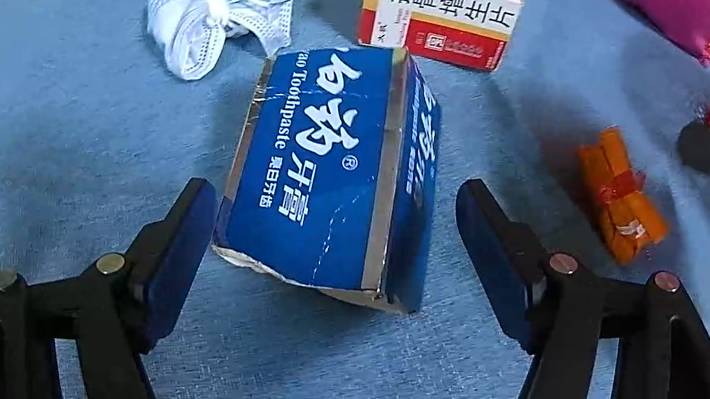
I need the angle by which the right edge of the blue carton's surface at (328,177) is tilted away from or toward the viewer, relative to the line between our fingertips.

8° toward

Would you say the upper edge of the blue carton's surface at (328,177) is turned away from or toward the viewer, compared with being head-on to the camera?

away

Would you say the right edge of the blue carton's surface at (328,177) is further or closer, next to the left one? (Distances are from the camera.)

closer

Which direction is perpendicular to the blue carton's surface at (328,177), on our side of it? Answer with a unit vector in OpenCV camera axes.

x=-0.08, y=-0.32, z=-0.94

